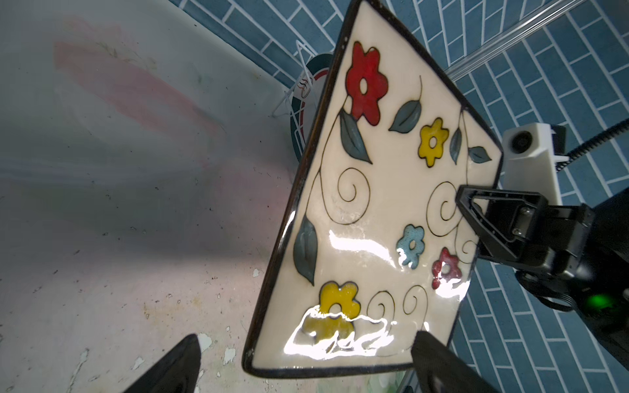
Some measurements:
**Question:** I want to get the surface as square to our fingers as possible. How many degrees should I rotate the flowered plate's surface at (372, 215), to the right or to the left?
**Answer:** Turn it 30 deg left

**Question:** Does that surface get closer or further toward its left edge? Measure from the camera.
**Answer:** Closer

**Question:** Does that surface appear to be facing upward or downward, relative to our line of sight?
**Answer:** Down

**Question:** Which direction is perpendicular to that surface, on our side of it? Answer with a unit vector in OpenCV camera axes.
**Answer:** x=0.51, y=0.09, z=-0.86

